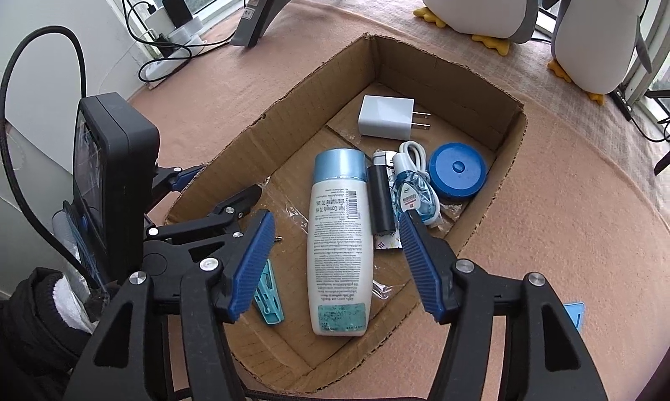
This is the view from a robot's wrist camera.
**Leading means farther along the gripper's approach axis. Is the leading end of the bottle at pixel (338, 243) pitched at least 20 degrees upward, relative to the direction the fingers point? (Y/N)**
Y

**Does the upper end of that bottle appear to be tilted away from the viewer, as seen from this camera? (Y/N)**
Y

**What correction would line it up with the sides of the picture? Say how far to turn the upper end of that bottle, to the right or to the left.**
Turn it to the left by 1 degree

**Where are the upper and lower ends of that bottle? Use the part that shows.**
(339, 148) and (337, 336)

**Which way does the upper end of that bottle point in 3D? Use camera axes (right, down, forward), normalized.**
(0.01, -0.94, 0.34)

